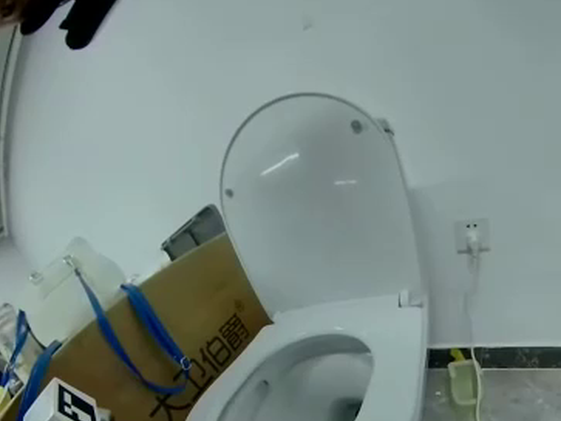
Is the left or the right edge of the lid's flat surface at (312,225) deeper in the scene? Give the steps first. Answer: Normal (right, down, forward): x=-0.50, y=0.12, z=-0.85
Result: Left.
